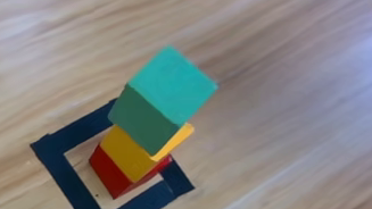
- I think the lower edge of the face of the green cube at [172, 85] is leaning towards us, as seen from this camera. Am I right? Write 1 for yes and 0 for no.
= 1
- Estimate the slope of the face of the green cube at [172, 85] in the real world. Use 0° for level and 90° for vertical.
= 2°
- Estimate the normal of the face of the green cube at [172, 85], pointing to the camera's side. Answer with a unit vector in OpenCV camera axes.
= [0.37, -0.50, -0.78]
